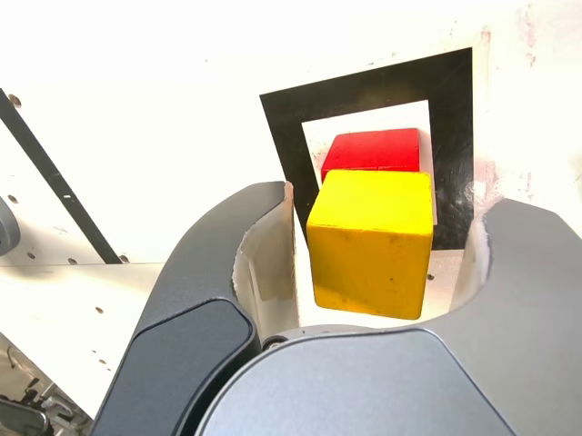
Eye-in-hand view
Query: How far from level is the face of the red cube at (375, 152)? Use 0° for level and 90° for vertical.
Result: 89°.
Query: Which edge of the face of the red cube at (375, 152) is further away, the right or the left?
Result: The left edge.
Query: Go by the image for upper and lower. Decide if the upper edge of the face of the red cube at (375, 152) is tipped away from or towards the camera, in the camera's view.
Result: Away from the camera.
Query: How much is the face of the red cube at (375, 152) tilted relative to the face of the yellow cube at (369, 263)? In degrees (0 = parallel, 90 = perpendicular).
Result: 79°.
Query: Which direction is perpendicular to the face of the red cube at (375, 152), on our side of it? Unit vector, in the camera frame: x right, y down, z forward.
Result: x=-0.19, y=-0.81, z=-0.56
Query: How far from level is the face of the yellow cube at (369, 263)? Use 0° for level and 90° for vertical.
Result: 10°.
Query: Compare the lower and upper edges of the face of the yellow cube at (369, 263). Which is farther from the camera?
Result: The lower edge.
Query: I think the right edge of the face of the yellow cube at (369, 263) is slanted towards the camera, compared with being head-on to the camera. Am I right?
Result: Yes.
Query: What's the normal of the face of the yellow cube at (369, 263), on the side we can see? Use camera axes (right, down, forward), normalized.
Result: x=-0.31, y=0.43, z=-0.85
